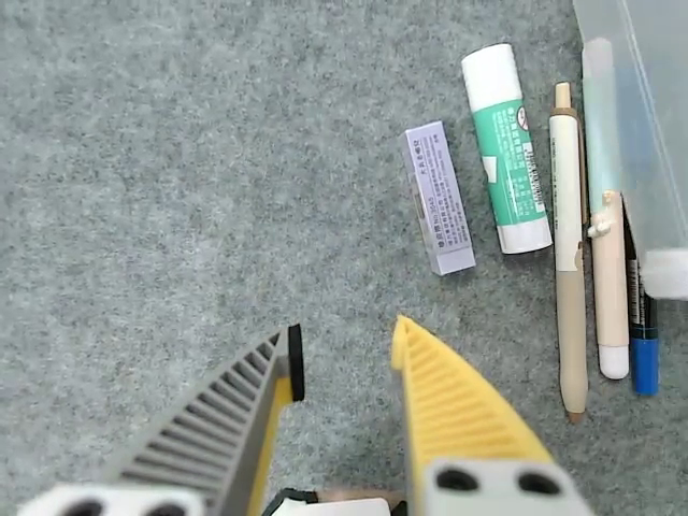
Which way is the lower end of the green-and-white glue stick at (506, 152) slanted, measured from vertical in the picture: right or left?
right
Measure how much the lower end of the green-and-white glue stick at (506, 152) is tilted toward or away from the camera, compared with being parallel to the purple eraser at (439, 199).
3° toward
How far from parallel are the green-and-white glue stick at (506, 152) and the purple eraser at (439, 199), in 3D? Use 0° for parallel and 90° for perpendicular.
4°
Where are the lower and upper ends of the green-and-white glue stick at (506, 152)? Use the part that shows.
(526, 252) and (486, 47)
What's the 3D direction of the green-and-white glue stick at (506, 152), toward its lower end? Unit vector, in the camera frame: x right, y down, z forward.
(0.22, 0.97, 0.09)
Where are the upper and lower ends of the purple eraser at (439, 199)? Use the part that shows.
(419, 125) and (458, 271)
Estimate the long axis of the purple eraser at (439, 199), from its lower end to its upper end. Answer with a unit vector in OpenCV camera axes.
(-0.28, -0.95, -0.11)
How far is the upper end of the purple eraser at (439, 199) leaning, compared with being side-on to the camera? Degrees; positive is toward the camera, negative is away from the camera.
3
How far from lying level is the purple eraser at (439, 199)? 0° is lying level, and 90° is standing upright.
0°
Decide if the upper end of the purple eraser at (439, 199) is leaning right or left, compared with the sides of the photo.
left
